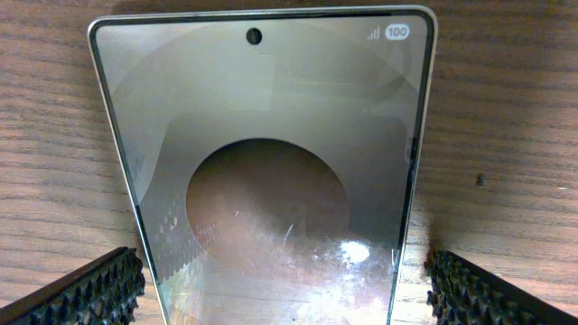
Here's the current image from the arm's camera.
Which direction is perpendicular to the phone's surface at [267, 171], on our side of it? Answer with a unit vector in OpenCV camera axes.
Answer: [-0.05, 0.40, -0.91]
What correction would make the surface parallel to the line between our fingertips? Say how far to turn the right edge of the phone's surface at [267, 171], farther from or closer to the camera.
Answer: turn it 2 deg farther from the camera
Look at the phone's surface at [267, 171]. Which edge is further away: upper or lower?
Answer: the lower edge
